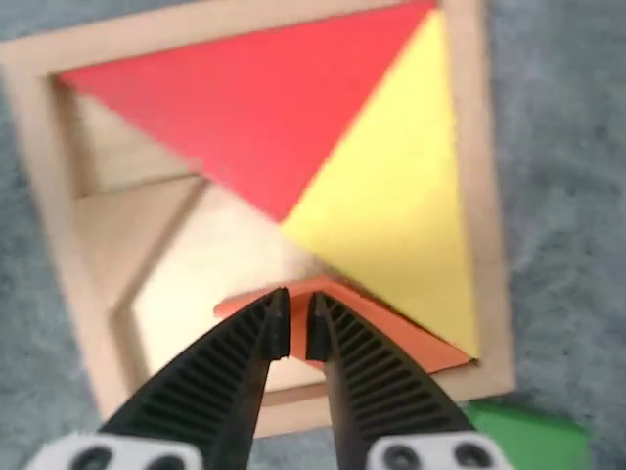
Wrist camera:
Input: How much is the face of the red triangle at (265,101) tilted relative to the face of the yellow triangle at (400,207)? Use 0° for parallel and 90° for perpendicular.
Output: 2 deg.
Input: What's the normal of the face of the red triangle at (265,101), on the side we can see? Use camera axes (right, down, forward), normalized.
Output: [-0.02, 0.15, -0.99]
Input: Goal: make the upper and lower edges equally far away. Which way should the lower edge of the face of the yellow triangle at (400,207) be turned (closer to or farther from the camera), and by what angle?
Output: Turn it closer to the camera by 7 deg.
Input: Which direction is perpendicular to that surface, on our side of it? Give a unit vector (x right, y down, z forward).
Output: [-0.02, 0.19, -0.98]
